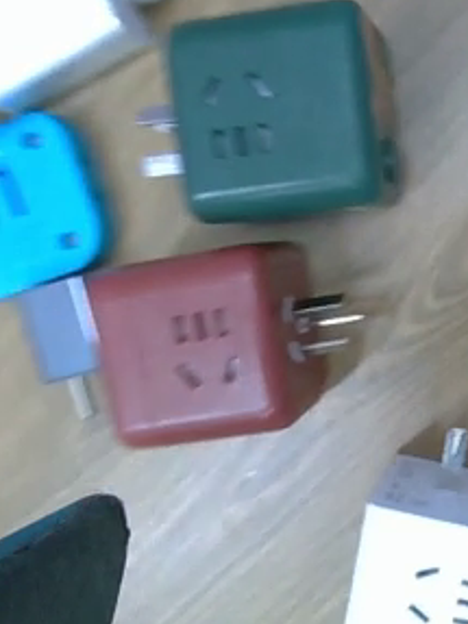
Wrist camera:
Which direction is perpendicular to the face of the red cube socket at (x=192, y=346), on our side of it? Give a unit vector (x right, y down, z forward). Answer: [-0.32, 0.08, -0.94]
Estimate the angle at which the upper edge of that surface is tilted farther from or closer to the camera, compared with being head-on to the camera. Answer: Closer by 7 degrees.
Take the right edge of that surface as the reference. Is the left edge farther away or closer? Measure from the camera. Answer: Farther away.
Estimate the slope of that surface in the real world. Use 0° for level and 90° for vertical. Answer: 0 degrees.
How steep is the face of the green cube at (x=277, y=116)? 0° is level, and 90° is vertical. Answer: 1 degree.
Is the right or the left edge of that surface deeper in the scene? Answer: Left.
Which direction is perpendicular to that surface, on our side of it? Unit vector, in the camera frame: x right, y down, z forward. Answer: [-0.31, 0.09, -0.95]
